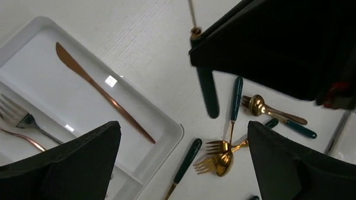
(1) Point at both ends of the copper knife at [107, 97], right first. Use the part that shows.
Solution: [155, 143] and [53, 45]
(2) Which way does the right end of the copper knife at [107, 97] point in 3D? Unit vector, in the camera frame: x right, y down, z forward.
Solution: (0.69, 0.71, 0.13)
